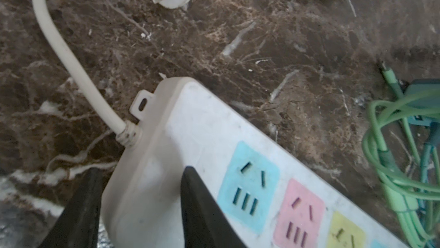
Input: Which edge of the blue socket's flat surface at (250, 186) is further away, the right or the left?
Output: Right.
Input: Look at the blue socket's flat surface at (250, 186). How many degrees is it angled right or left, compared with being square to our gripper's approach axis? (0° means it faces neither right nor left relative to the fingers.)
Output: 21 degrees right.
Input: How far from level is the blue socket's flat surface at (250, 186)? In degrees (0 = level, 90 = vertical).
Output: 0 degrees.
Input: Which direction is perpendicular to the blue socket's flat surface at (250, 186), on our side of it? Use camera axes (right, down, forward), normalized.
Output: (0.63, 0.11, -0.77)
